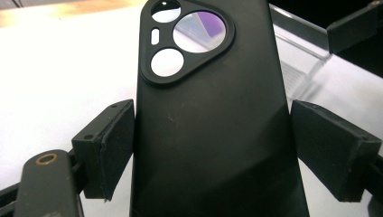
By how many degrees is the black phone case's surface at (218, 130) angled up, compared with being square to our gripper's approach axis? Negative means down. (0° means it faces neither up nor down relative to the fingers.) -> 38
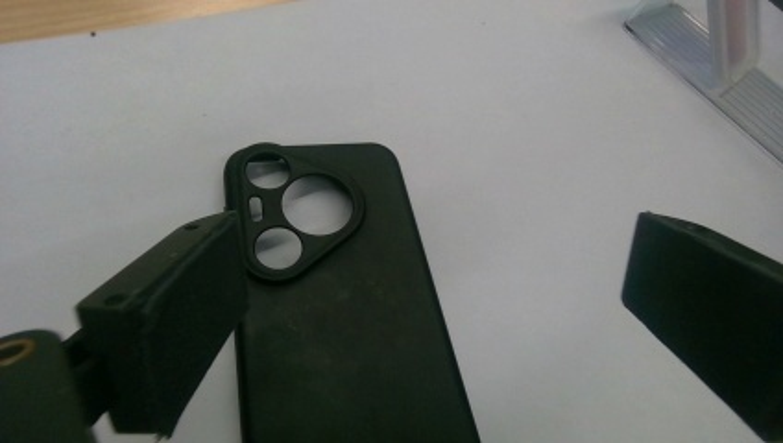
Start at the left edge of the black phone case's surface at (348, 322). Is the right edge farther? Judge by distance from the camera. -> yes
